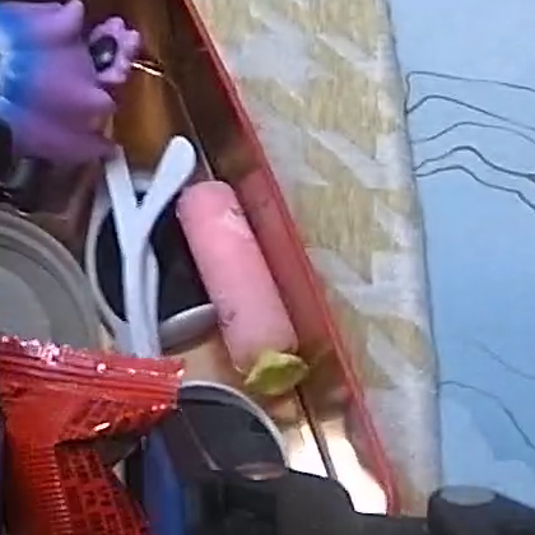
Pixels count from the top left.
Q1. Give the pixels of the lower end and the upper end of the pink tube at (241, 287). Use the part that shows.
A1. (284, 393) and (196, 182)

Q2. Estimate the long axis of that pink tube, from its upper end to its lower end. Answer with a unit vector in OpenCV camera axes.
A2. x=0.36, y=0.81, z=-0.47

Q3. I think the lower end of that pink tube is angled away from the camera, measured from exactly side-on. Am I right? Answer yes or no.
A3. no

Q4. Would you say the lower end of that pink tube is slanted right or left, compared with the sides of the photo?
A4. right

